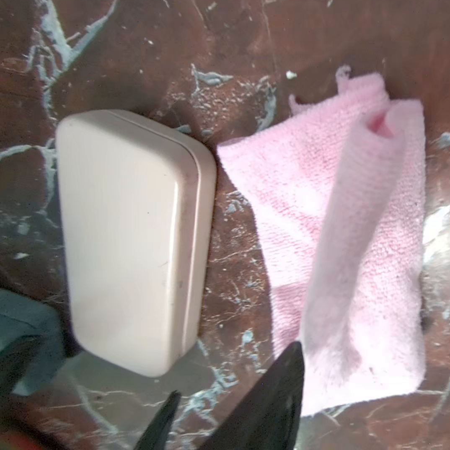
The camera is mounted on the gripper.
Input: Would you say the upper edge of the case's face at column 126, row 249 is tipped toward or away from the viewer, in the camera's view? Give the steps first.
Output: Normal (right, down, forward): [-0.58, 0.43, -0.70]
Result: Toward the viewer.
